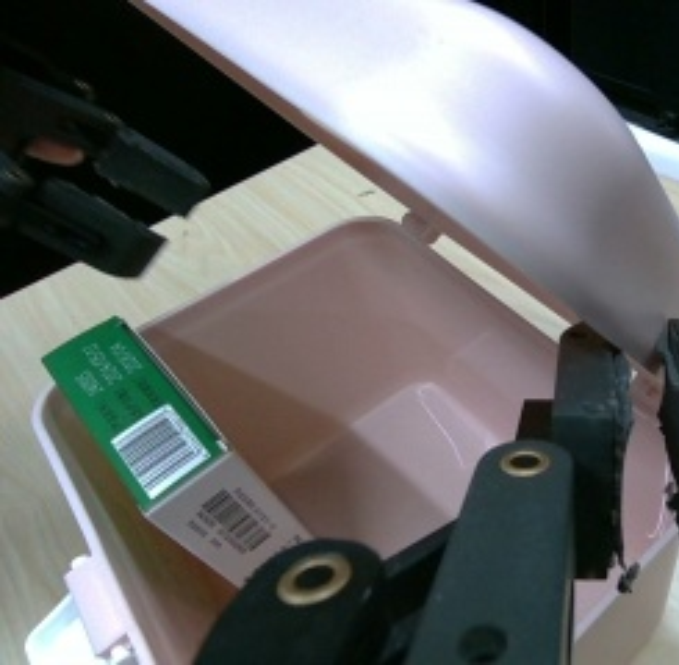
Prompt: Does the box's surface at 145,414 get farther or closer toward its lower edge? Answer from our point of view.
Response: Closer.

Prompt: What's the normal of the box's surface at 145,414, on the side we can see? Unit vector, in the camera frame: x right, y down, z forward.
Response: [-0.29, -0.66, -0.69]

